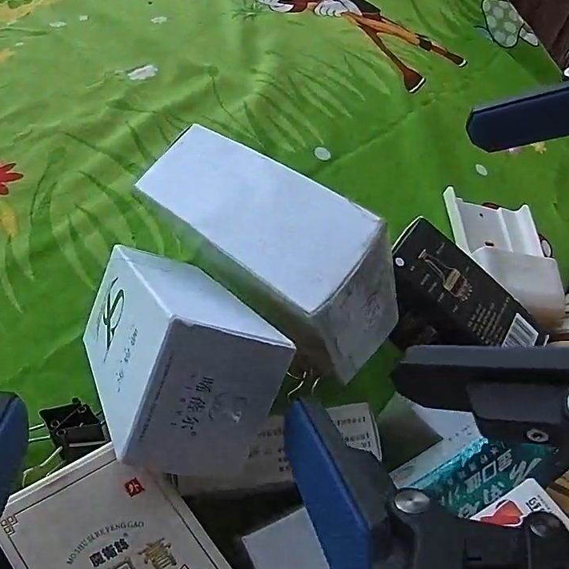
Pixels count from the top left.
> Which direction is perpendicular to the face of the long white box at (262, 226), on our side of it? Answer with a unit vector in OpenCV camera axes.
(-0.28, -0.43, -0.86)
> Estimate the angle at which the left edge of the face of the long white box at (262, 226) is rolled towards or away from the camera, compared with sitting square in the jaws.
Away from the camera by 30 degrees.
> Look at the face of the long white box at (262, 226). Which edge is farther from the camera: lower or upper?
The upper edge.
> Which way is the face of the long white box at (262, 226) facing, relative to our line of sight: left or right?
Left.
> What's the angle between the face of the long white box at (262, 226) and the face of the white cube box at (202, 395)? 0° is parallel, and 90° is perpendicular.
59 degrees.
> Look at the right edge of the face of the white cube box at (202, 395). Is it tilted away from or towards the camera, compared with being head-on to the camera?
Away from the camera.
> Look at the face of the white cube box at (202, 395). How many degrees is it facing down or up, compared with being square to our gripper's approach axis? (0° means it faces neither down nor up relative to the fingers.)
Up by 1 degree.
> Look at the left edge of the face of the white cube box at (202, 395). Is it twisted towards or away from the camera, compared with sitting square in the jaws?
Towards the camera.
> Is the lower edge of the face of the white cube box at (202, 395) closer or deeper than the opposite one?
Deeper.
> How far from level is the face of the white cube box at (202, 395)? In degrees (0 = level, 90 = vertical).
46 degrees.
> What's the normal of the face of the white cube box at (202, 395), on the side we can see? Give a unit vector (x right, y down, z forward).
(0.42, 0.26, -0.87)
